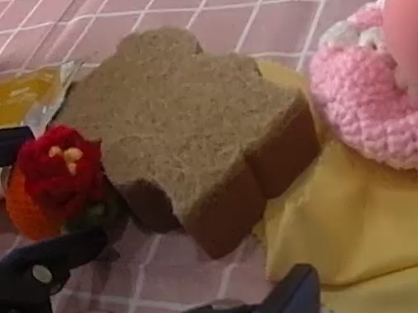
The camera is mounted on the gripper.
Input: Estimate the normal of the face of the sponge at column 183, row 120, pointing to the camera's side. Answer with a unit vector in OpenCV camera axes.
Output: (-0.39, -0.64, -0.66)
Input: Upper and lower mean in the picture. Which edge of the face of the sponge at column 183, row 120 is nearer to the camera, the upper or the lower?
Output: The lower edge
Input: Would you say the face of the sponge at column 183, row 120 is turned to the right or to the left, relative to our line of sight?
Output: To the left
